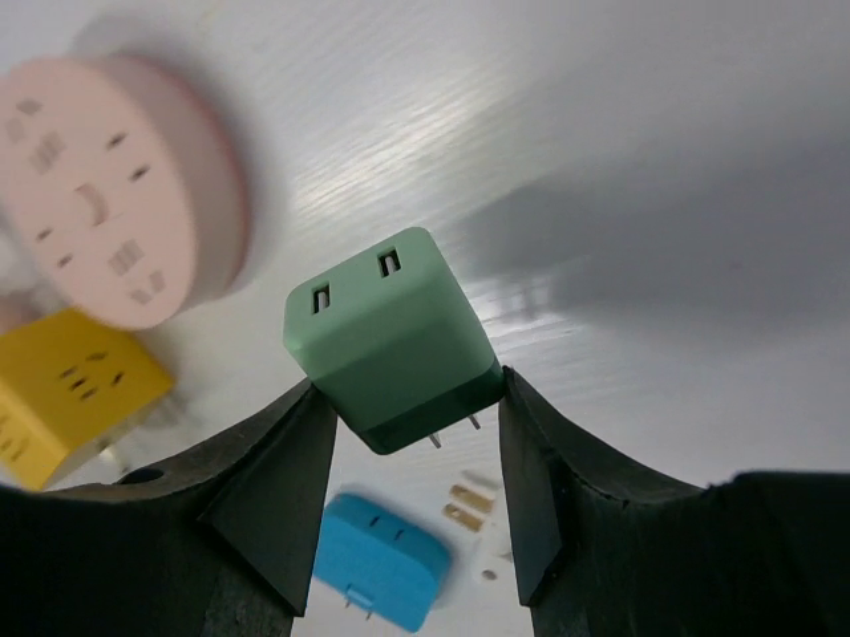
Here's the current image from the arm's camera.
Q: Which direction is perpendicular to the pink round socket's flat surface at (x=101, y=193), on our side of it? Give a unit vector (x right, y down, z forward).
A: [-0.35, 0.42, -0.84]
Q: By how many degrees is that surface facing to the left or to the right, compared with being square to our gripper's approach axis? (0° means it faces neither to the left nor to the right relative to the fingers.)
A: Left by 20 degrees.
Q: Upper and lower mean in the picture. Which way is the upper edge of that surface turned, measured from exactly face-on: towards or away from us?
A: Towards.
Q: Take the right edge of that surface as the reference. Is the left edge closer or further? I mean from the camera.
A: Further.
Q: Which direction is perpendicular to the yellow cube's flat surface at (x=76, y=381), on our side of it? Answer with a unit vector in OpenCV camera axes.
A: [0.66, -0.39, -0.64]
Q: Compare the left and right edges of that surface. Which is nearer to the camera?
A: Left.
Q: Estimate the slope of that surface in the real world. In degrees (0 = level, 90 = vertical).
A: 83 degrees.
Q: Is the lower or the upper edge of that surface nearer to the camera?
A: Lower.
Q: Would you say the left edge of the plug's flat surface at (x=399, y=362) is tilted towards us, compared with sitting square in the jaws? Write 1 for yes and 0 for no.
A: 1
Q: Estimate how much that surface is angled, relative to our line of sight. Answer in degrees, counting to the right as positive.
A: 7
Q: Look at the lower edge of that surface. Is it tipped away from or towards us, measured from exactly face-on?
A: Away.
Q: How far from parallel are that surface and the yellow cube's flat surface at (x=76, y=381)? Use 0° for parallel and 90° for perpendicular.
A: 66 degrees.
